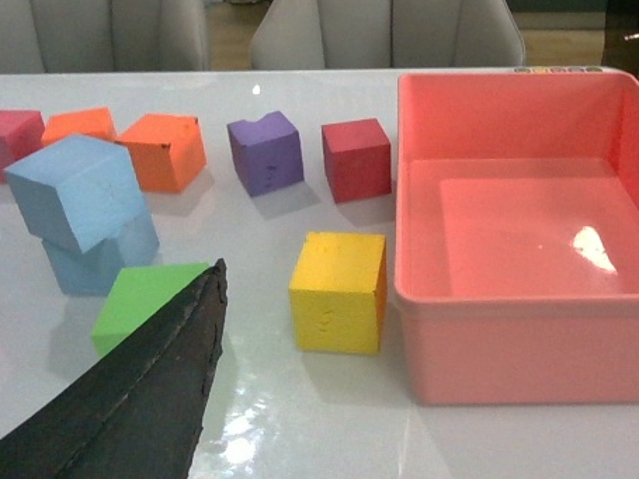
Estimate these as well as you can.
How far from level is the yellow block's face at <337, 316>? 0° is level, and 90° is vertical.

88 deg

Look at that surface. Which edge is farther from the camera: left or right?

left

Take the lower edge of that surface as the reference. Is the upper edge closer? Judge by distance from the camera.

yes

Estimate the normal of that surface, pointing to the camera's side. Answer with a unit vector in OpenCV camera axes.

x=-0.23, y=0.65, z=-0.72

